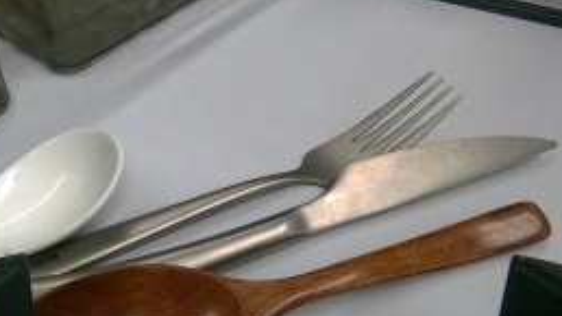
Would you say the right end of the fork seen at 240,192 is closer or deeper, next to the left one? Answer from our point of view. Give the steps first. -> Ends: right 463,105; left 31,273
Axis, left to right (right, down, forward): (0.79, -0.28, 0.54)
Result: Deeper.
